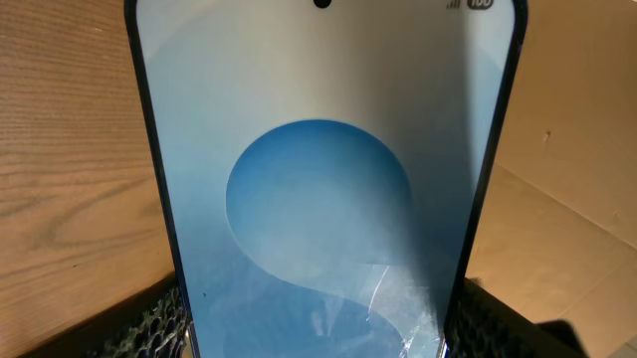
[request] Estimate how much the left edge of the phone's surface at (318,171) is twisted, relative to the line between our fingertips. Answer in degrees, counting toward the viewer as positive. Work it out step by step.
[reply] Normal (right, down, forward): x=-0.05, y=0.38, z=-0.92
Line between the fingertips: x=1.00, y=0.01, z=-0.01
Result: -2
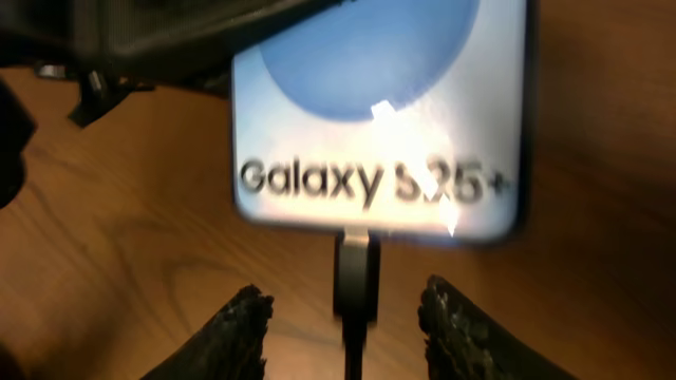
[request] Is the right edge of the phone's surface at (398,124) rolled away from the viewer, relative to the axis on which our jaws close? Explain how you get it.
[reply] Normal (right, down, forward): x=-0.30, y=0.05, z=-0.95
Line between the fingertips: x=1.00, y=0.01, z=0.00
Result: no
